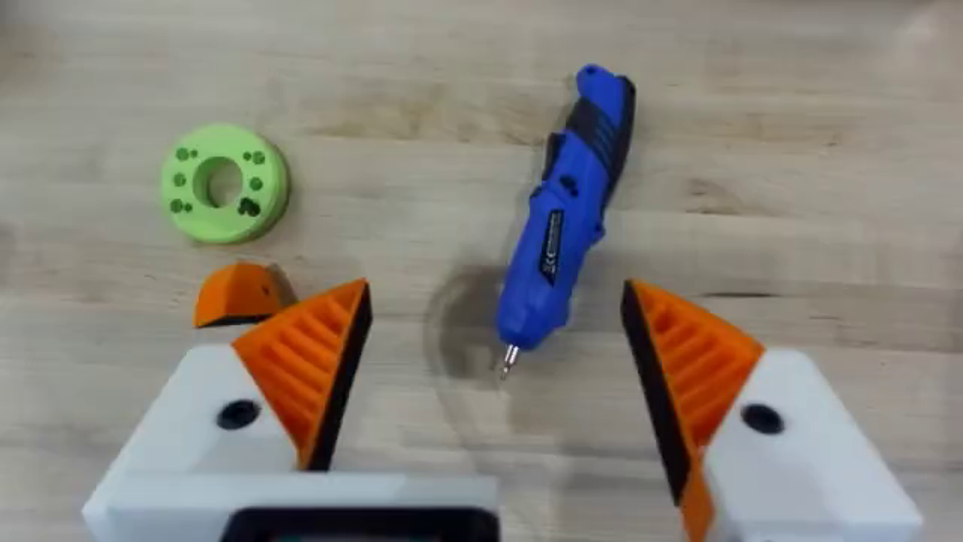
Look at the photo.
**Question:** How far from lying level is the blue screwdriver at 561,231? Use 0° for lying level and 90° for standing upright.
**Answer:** 2°

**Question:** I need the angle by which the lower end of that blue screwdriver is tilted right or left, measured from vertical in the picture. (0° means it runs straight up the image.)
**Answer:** 21° left

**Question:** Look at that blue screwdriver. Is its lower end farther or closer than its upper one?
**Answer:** closer

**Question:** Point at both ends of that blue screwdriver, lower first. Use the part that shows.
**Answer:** 503,378 and 622,74

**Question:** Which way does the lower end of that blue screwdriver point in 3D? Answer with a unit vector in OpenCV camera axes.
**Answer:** [-0.37, 0.93, -0.07]

